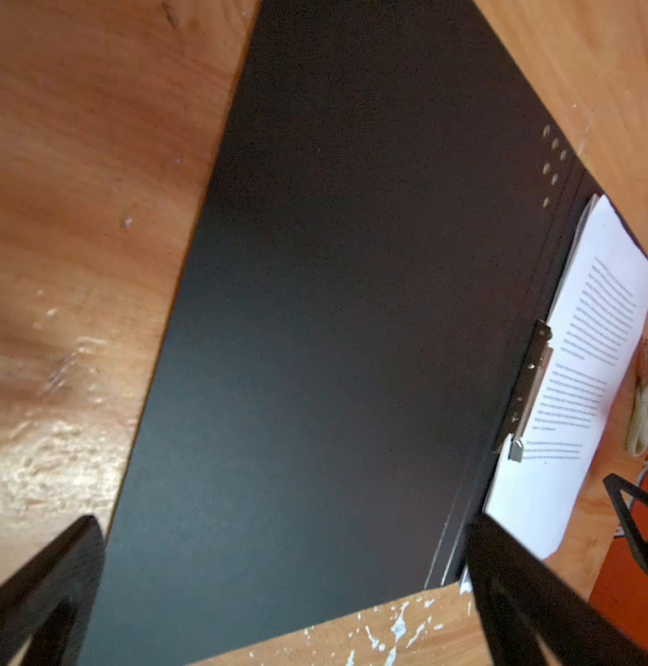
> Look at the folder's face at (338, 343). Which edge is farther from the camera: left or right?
Right
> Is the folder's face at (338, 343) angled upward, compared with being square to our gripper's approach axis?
Yes
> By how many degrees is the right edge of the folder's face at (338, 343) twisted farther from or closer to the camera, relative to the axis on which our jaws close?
Farther by 31°
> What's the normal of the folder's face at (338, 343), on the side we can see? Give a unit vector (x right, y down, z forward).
(0.62, 0.26, -0.74)
